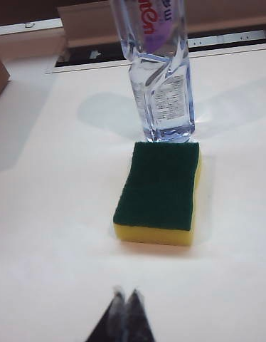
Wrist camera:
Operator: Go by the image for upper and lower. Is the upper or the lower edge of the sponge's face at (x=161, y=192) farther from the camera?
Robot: the upper edge
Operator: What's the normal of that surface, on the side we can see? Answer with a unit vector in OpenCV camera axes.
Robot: [-0.18, -0.63, -0.76]
